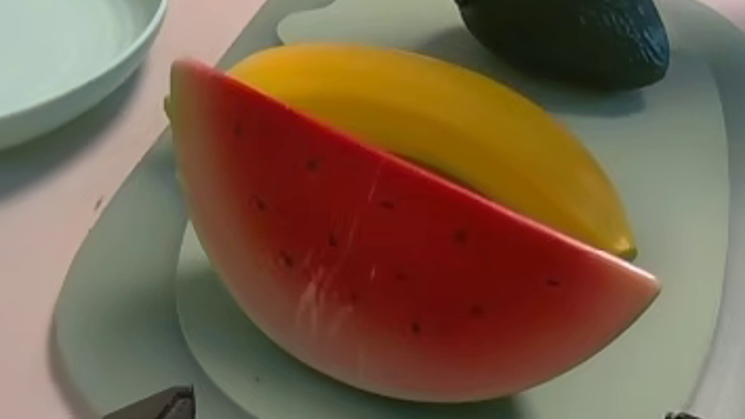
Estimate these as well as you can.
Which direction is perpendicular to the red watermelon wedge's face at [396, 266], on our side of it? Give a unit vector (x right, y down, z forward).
(-0.37, 0.13, -0.92)
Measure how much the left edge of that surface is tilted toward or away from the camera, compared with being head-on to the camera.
20° away.
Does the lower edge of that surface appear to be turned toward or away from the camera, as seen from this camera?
Away.
